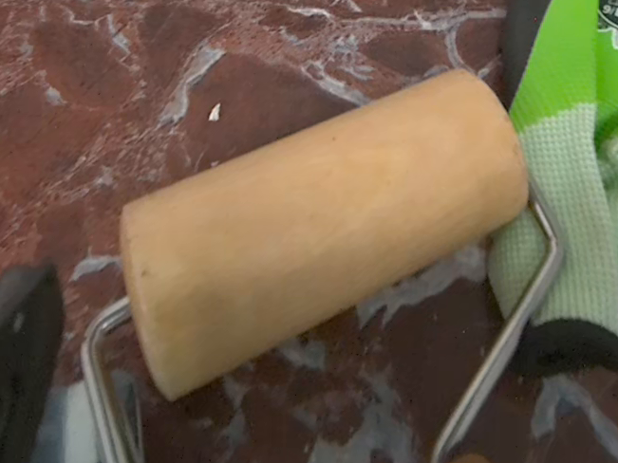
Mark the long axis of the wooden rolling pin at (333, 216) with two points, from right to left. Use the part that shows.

(510, 123) and (132, 320)

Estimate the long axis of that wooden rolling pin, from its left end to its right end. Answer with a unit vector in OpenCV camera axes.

x=0.91, y=-0.40, z=0.13

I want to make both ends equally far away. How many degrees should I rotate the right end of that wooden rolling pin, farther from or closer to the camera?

Turn it closer to the camera by 11°

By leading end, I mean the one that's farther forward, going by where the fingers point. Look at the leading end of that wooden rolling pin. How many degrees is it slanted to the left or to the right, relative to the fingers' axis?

To the right by 63°

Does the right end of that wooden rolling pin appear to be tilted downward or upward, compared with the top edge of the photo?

Upward

